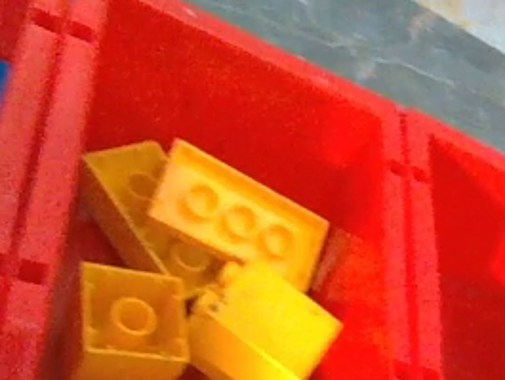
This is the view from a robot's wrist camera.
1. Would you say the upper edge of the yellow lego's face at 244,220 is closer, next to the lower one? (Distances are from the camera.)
Nope.
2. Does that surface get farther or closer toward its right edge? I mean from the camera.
Farther.
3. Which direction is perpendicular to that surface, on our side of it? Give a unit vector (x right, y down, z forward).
x=0.44, y=-0.43, z=-0.79
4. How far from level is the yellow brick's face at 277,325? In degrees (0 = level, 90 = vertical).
7°.
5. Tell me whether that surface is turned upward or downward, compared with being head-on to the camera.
Up.
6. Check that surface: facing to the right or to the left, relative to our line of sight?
Right.
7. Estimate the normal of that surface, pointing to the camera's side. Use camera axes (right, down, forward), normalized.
x=0.30, y=-0.53, z=-0.79
